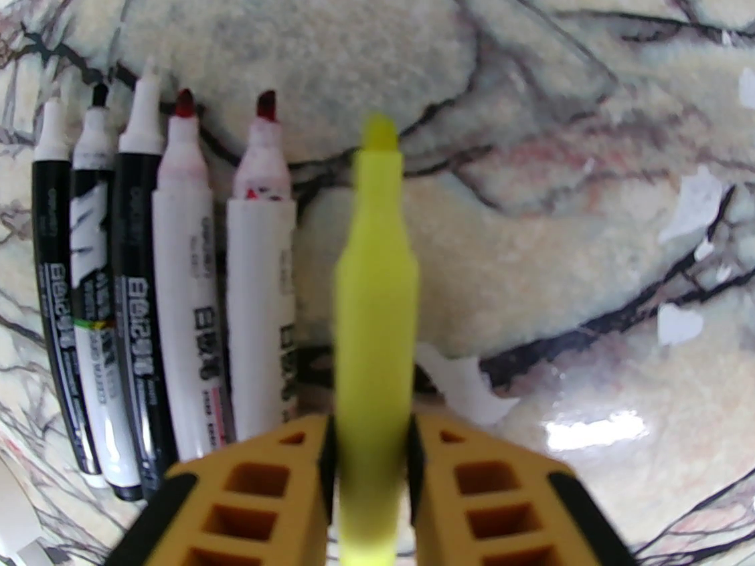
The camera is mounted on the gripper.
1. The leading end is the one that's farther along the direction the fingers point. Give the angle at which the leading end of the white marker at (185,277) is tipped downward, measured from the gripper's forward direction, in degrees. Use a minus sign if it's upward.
-61
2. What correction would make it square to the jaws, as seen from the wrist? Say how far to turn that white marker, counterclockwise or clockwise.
turn it CW by 1°
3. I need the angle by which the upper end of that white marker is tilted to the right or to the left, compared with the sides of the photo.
left by 2°
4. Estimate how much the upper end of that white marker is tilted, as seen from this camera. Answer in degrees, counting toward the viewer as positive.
7
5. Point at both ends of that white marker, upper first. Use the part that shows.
(189,90) and (205,460)
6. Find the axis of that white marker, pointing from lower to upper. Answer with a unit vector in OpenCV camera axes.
x=-0.01, y=-0.99, z=-0.12
